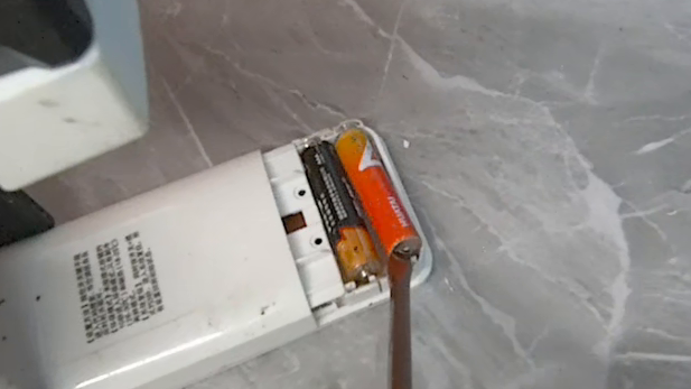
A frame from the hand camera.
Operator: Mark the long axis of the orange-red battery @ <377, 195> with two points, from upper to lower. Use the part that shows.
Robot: <346, 132> and <409, 258>
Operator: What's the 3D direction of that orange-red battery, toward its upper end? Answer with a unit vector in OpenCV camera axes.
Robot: [-0.39, -0.77, 0.51]
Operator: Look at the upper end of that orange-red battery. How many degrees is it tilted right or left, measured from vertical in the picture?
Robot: left by 27°
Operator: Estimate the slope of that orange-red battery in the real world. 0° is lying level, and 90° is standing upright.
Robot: 3°
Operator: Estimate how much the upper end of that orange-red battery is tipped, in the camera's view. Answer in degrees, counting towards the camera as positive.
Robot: -30
